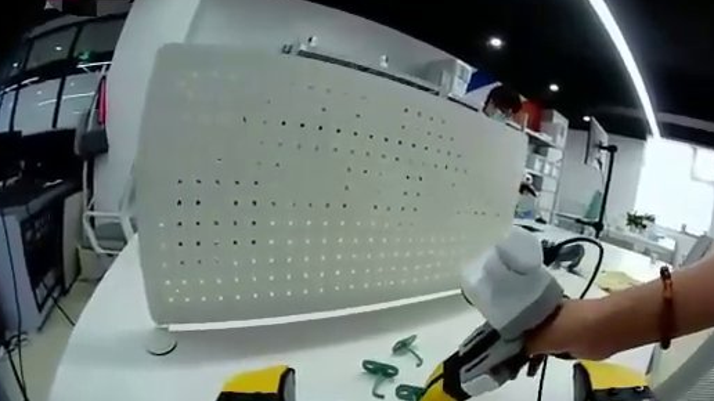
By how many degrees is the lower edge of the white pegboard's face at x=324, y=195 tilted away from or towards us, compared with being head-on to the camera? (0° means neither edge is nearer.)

Away from us by 10°

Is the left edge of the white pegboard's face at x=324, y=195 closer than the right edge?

Yes

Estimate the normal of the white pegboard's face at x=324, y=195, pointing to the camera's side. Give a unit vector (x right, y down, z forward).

[0.43, 0.19, -0.88]

